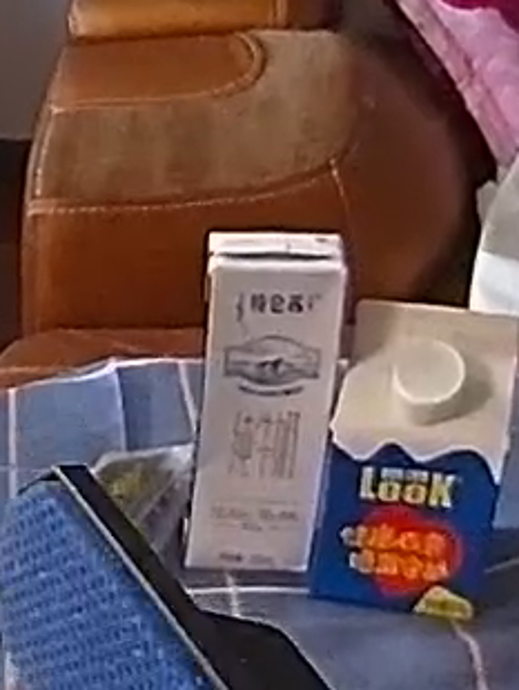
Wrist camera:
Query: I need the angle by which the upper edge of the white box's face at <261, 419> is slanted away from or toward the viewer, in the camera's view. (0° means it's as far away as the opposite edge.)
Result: 26 degrees toward
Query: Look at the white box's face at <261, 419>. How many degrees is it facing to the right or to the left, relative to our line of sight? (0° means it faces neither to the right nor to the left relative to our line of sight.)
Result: 0 degrees
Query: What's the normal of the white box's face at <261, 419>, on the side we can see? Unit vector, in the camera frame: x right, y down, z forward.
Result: x=0.00, y=0.40, z=-0.92
